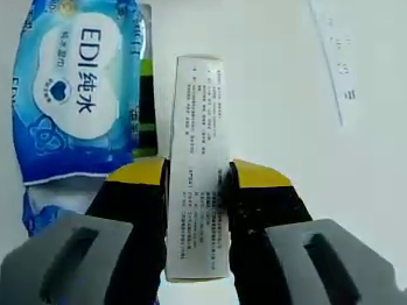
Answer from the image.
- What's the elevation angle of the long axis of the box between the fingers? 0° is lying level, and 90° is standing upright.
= 11°
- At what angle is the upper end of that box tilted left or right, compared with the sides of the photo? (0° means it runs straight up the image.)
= 0°
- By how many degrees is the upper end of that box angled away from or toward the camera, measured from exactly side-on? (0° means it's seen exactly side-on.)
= away by 11°
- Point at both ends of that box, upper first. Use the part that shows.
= (x=197, y=56) and (x=198, y=281)
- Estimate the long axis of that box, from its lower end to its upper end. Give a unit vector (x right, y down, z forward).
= (-0.01, -0.98, 0.22)
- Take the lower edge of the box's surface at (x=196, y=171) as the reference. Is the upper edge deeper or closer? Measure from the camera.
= deeper
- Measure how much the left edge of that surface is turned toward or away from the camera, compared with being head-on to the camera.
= toward by 6°
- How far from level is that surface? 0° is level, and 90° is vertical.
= 15°
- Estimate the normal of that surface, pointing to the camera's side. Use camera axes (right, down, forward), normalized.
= (0.13, -0.22, -0.97)
